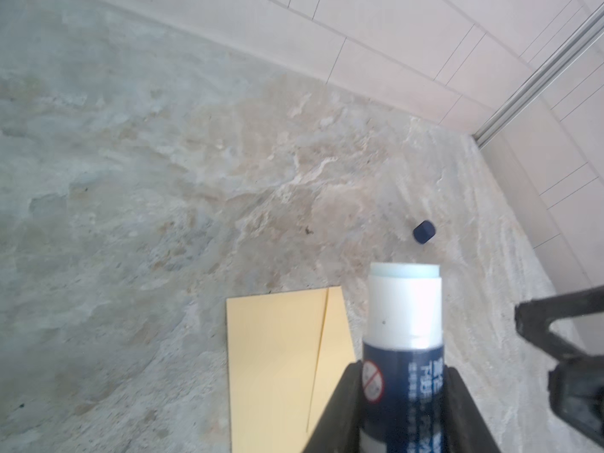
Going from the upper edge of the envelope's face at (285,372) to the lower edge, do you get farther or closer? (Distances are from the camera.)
Closer
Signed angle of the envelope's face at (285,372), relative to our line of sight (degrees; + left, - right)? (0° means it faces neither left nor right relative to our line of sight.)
-16
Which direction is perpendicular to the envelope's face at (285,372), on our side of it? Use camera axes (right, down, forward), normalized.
[0.33, -0.50, -0.80]
